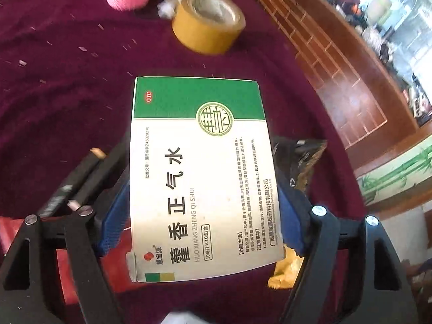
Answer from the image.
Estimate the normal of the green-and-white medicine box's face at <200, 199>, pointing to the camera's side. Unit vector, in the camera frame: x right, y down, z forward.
[0.26, -0.16, -0.95]

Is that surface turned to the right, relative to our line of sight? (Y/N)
Y

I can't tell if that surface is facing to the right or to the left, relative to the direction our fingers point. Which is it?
to the right

